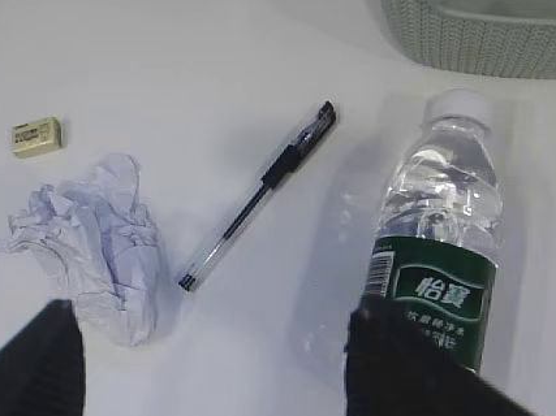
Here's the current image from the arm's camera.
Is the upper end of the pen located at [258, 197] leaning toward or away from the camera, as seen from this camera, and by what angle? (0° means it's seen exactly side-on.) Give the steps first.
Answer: Ends: upper [334, 107]; lower [182, 287]
Axis, lower to upper (right, down, forward): (0.64, -0.76, 0.08)
Result: 4 degrees away from the camera
